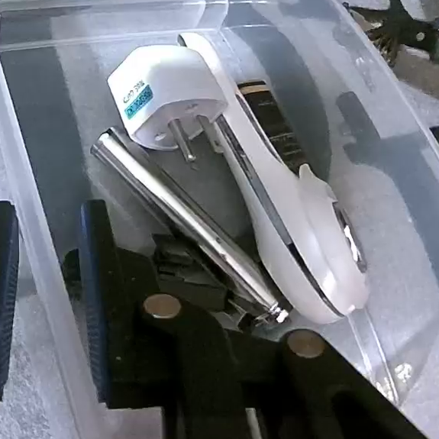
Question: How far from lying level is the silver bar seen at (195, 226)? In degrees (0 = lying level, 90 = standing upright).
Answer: 1 degree

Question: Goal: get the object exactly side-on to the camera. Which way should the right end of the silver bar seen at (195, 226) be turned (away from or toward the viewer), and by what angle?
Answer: turn it 2 degrees toward the viewer

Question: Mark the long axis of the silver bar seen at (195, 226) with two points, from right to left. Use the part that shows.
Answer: (288, 316) and (100, 135)

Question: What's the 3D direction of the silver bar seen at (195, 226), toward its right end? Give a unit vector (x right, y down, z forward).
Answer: (0.73, 0.69, 0.06)

